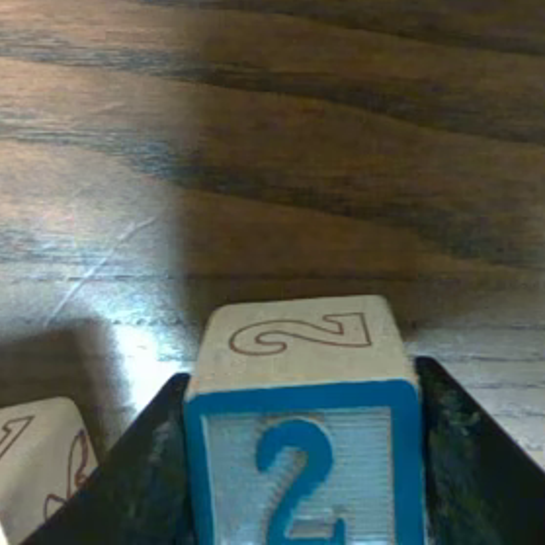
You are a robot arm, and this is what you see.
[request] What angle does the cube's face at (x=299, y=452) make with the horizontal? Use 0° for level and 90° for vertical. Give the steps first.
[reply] Normal (right, down, forward): (-0.01, 0.25, -0.97)
Up: (-0.06, 0.29, -0.95)
Result: 4 degrees
